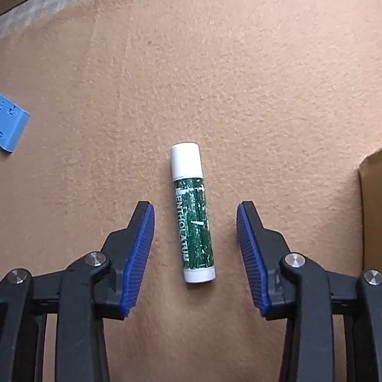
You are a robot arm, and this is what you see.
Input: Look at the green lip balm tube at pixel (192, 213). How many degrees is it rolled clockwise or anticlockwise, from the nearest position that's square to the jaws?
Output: 7° anticlockwise.
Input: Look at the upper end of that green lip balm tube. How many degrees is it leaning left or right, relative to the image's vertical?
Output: 6° left.
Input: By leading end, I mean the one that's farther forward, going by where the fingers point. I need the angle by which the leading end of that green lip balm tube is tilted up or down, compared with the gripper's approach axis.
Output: 57° up.
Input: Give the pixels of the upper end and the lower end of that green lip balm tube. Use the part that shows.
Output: (185, 142) and (199, 282)
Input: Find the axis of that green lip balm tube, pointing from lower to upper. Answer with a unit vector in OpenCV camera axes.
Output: (-0.10, -0.99, 0.13)
